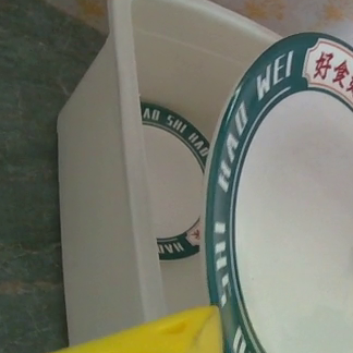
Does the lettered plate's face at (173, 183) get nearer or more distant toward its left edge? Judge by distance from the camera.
nearer
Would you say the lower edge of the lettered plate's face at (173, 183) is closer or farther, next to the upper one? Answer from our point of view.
closer
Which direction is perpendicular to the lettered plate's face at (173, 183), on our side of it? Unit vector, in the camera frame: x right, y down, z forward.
(0.53, -0.32, -0.79)
